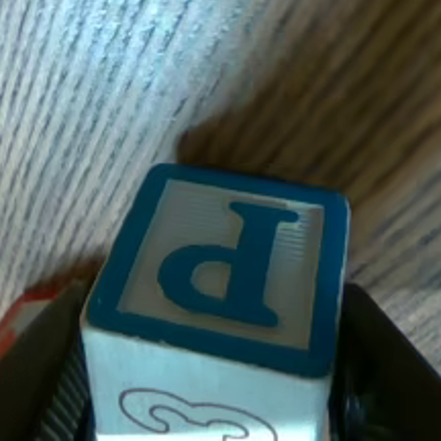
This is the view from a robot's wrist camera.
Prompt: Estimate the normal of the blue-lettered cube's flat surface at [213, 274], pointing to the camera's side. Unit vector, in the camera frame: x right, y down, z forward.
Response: [-0.04, -0.60, -0.80]

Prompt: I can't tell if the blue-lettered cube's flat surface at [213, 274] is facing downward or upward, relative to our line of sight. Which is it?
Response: Up.

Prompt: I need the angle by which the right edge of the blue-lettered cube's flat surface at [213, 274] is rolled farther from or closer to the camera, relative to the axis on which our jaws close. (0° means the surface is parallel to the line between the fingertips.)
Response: Closer by 3°.

